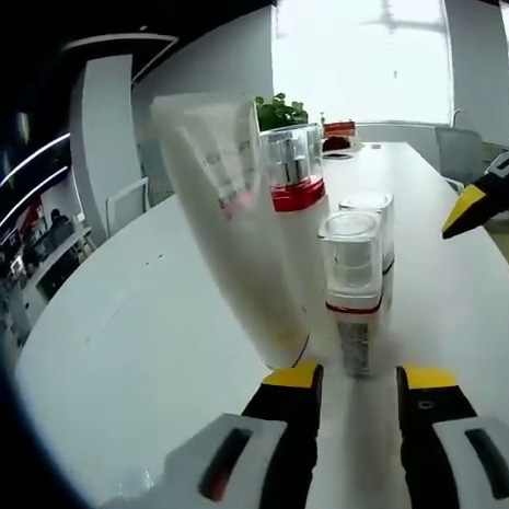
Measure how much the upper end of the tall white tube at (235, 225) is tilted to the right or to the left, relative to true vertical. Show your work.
Ends: upper (207, 79); lower (293, 364)
Axis, lower to upper (right, down, forward): x=-0.30, y=-0.86, z=-0.42
Up: x=-0.28, y=-0.84, z=-0.47
Result: Left by 1°.
